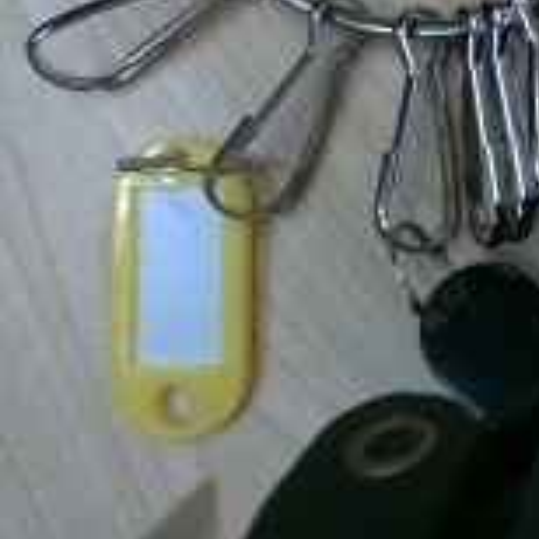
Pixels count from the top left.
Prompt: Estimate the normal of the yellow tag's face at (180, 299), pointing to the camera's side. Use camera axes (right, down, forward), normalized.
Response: (-0.48, 0.11, -0.87)

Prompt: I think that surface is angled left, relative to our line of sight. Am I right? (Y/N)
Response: Y

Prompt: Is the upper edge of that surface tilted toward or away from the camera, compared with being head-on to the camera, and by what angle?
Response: 9 degrees toward the camera.

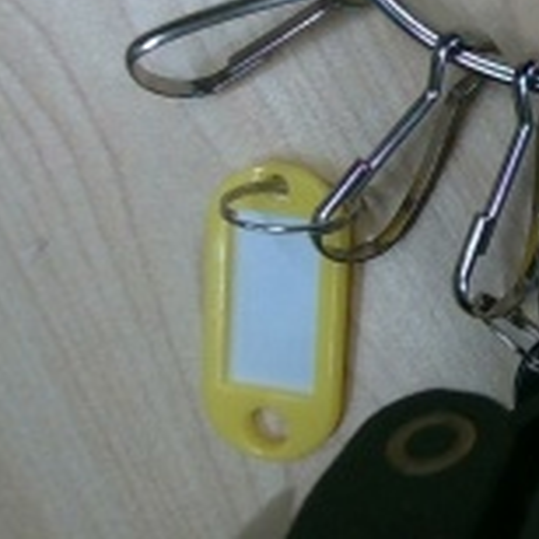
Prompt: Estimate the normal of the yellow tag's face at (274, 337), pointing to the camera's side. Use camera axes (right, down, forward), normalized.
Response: (-0.49, 0.31, -0.82)

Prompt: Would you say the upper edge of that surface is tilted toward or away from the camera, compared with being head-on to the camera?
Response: Toward the camera.

